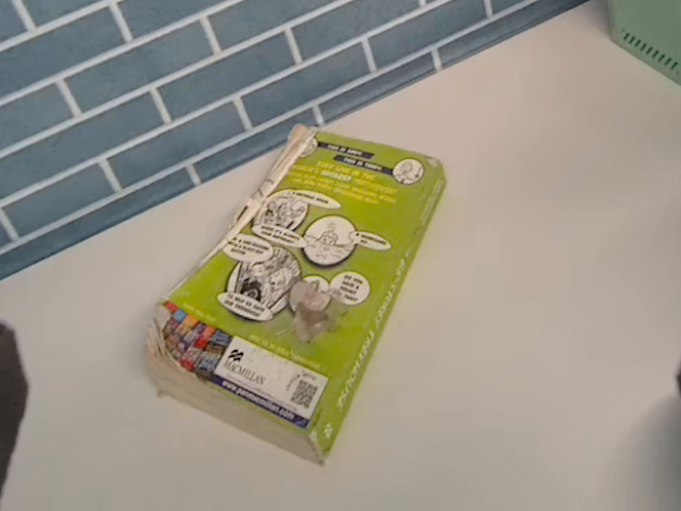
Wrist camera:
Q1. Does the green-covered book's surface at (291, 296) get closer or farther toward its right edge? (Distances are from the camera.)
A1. closer

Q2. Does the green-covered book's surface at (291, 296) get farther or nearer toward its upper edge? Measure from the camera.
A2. farther

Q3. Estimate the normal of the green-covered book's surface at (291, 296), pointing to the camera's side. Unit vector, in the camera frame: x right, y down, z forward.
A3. [-0.15, -0.63, -0.76]

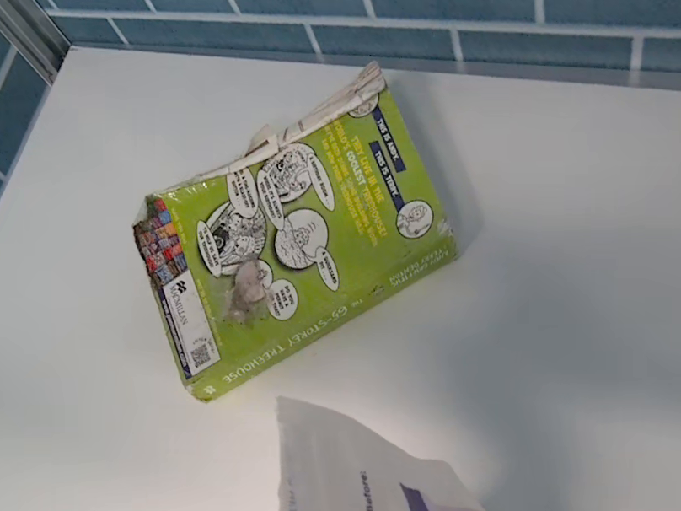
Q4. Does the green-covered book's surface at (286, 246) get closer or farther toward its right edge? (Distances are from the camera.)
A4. closer

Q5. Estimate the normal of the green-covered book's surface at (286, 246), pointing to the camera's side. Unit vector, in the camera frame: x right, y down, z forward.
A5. [-0.30, -0.48, -0.82]

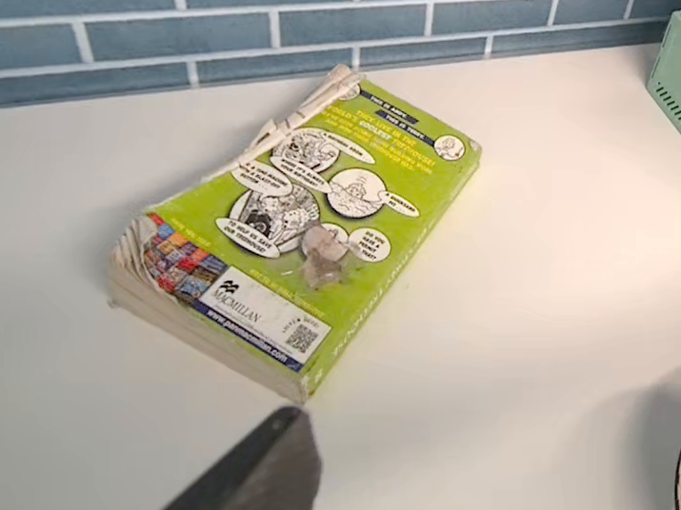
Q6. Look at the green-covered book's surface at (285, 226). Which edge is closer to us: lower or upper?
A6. lower

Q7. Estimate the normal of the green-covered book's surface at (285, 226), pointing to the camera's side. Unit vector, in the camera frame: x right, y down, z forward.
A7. [0.10, -0.54, -0.83]

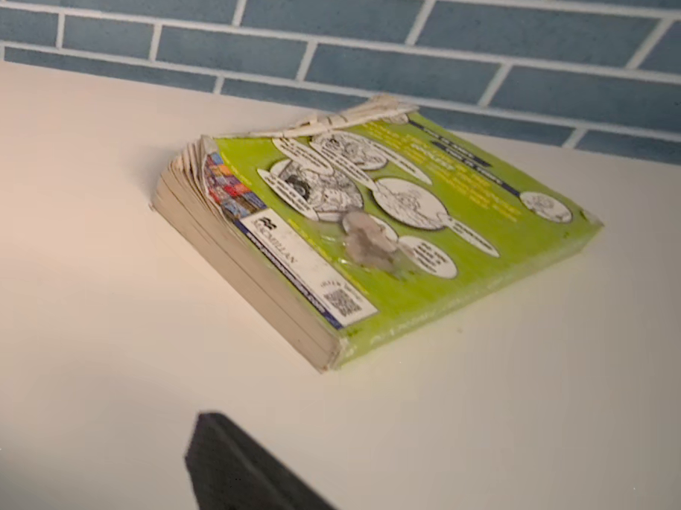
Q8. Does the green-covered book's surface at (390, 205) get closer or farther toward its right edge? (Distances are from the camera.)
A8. farther

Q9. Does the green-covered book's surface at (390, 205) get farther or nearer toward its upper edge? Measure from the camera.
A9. farther

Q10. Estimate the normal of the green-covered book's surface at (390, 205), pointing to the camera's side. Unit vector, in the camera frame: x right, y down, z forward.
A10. [0.46, -0.62, -0.63]

